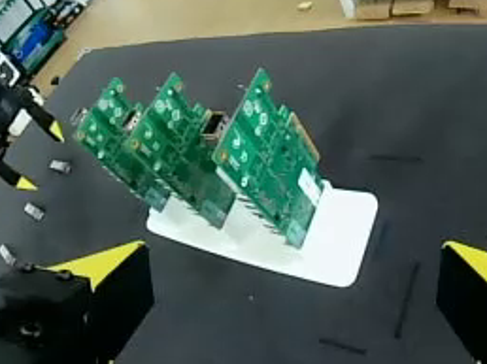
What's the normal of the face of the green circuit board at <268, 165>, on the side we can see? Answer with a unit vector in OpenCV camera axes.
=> (0.77, 0.17, -0.62)
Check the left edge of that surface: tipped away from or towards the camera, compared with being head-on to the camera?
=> towards
